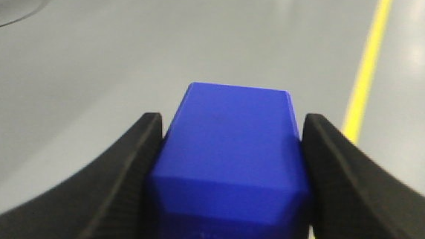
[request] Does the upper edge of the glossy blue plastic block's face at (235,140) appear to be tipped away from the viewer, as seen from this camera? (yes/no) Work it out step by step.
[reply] Normal (right, down, forward): [0.05, -0.87, -0.49]
Result: Yes
